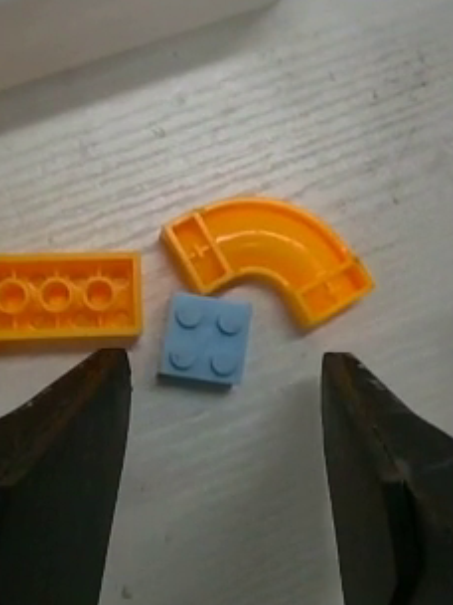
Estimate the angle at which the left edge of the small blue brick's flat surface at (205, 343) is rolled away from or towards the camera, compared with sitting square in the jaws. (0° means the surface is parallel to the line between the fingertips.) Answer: 12 degrees towards the camera
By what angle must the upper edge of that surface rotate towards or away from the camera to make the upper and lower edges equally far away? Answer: turn it 4 degrees towards the camera
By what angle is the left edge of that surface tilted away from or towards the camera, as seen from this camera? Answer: 8 degrees towards the camera
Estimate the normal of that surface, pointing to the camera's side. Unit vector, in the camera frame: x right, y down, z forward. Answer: (0.16, -0.11, -0.98)
